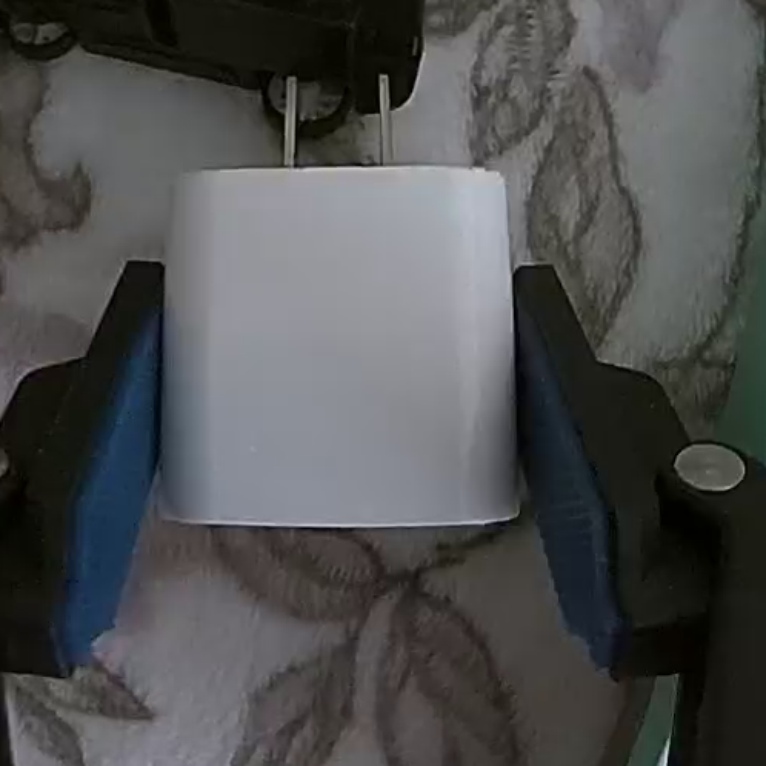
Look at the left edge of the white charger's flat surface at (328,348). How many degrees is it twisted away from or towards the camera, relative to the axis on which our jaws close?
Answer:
3° away from the camera
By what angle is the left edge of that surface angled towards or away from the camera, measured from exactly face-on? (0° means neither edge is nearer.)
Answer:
3° away from the camera
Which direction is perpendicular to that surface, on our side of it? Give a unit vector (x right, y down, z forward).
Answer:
[0.00, 0.01, -1.00]
